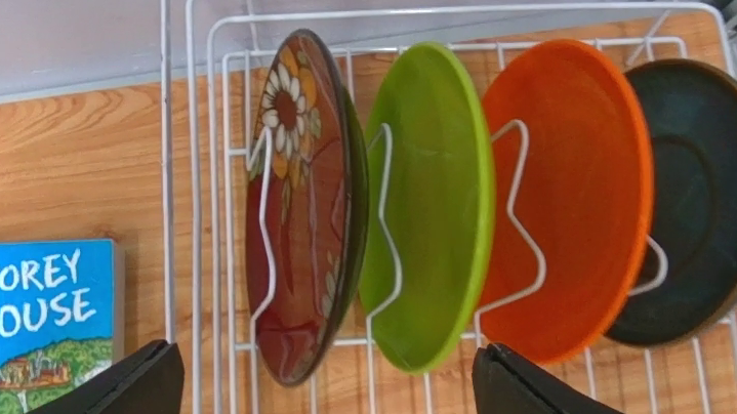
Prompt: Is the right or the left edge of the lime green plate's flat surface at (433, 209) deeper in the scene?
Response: left

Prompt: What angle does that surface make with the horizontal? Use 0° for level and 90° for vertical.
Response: 78°

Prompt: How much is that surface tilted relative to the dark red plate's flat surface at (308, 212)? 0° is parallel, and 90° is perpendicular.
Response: 7°

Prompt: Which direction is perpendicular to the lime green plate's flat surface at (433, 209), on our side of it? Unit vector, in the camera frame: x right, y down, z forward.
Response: x=-0.94, y=-0.05, z=-0.34

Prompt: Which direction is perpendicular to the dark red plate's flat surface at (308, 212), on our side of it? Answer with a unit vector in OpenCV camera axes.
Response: x=-0.89, y=-0.06, z=-0.45

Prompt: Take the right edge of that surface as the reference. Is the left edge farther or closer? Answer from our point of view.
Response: farther

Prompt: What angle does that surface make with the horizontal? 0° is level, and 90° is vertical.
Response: 71°

